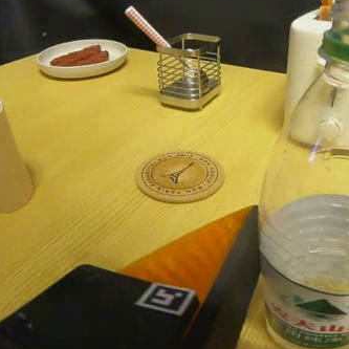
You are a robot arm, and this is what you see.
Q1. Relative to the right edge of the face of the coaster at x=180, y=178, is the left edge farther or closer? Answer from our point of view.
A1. farther

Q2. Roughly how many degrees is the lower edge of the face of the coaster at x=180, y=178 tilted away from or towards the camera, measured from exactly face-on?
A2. 50 degrees towards

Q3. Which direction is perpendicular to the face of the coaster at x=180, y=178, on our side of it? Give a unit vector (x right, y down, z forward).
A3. x=-0.10, y=-0.77, z=-0.63

